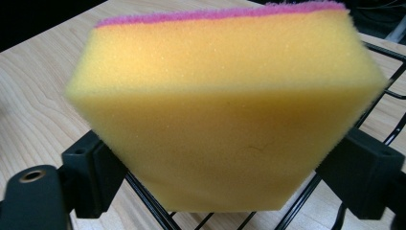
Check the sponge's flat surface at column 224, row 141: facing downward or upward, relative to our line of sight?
Downward
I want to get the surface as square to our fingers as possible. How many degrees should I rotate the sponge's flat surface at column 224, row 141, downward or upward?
Turn it 35 deg upward
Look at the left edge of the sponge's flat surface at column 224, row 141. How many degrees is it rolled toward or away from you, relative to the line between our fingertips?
3 deg away from me
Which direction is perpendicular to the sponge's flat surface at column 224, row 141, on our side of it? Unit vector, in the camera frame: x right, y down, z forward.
x=-0.05, y=0.80, z=-0.60
